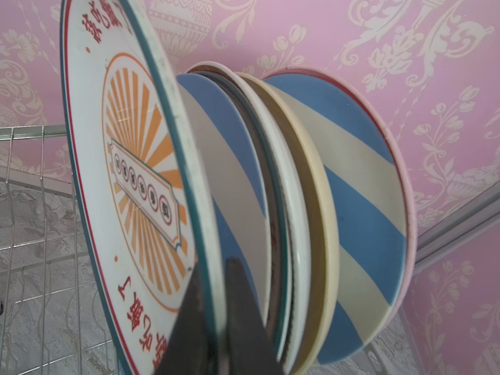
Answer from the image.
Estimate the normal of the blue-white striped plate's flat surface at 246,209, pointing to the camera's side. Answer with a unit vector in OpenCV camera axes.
[-0.77, -0.01, -0.64]
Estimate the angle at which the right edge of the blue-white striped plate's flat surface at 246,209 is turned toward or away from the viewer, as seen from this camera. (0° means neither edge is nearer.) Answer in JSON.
{"direction": "toward", "degrees": 51}
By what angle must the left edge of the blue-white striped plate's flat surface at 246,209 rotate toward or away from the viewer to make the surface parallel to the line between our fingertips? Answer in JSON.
{"turn": "toward", "degrees": 57}
